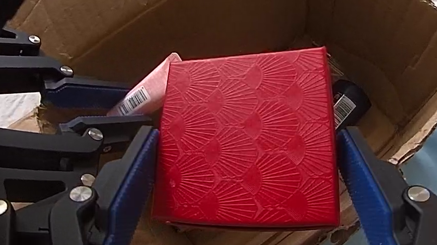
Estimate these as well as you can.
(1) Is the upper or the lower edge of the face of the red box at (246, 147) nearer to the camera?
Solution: the lower edge
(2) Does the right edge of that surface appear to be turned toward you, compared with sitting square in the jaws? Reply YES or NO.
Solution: YES
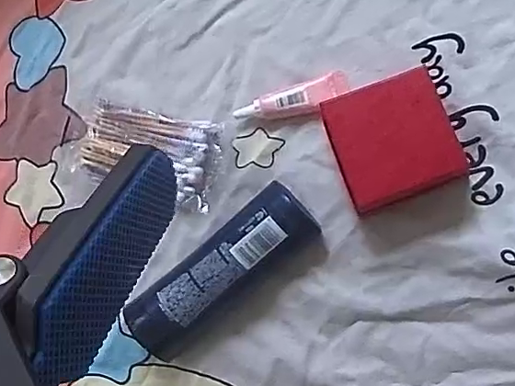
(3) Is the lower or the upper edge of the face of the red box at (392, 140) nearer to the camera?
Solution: the lower edge
